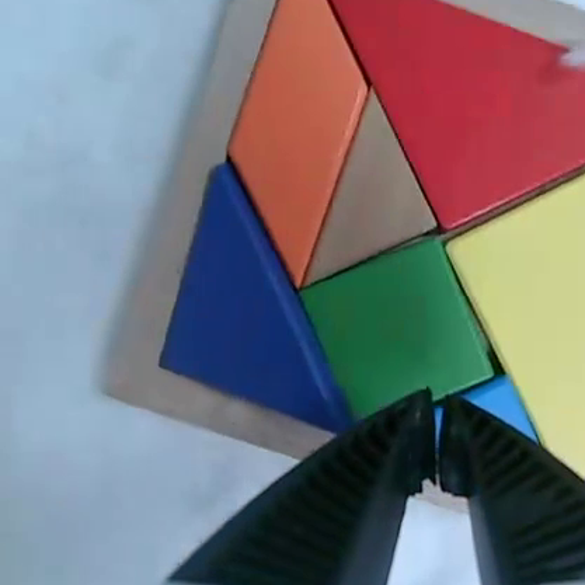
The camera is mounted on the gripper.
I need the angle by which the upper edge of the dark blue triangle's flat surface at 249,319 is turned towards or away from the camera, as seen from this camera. towards by 7°
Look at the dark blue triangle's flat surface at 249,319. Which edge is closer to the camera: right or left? right
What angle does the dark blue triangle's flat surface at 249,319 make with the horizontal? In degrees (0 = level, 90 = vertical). 5°
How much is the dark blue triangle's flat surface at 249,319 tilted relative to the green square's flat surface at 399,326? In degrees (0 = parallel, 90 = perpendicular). 4°
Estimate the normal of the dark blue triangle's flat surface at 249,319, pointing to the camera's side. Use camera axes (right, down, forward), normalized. [-0.27, 0.07, -0.96]
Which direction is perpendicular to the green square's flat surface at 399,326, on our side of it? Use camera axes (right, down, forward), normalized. [-0.21, 0.04, -0.98]
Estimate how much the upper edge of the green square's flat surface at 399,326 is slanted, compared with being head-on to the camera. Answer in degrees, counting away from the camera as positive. -5
